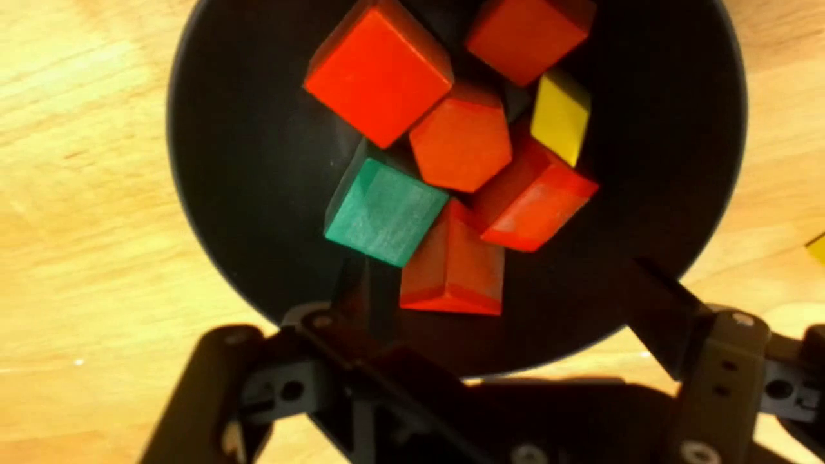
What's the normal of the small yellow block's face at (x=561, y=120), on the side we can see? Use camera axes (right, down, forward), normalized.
[0.24, 0.09, -0.97]
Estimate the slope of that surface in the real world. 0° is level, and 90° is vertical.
33 degrees.
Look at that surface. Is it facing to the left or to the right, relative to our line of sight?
To the right.
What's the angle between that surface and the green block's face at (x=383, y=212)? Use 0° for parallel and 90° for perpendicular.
27 degrees.
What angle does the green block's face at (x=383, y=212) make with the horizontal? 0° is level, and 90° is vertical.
9 degrees.
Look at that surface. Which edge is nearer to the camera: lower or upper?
The upper edge.
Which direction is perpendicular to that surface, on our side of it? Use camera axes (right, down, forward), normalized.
[0.11, 0.52, -0.84]
